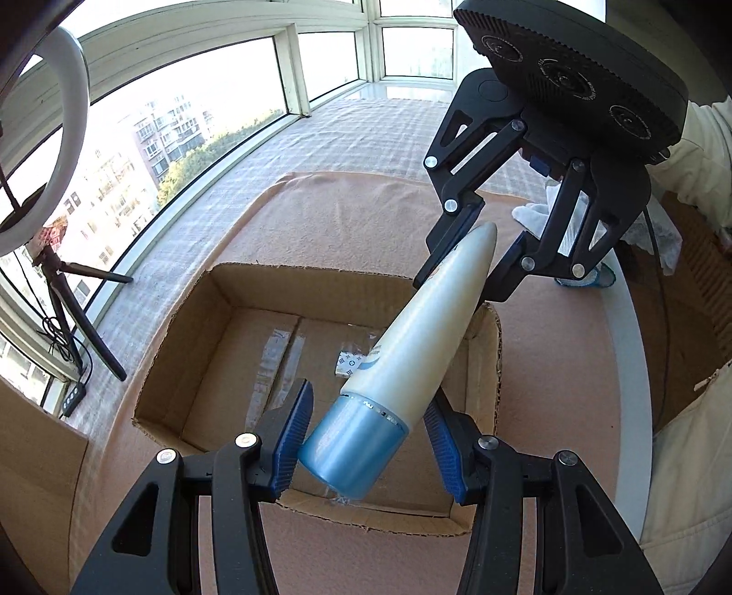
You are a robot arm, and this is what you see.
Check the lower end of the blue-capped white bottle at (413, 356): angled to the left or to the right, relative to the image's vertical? left
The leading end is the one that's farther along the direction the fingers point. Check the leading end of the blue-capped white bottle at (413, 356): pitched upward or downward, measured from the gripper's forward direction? up
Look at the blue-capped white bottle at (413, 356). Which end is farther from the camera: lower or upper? upper
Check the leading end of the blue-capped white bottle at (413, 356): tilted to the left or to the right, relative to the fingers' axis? right
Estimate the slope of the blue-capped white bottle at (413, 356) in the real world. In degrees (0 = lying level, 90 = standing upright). 6°
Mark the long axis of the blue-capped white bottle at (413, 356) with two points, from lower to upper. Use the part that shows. (321, 482) and (493, 223)
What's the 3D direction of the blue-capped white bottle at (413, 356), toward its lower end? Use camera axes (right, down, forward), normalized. x=-0.56, y=0.62, z=-0.55
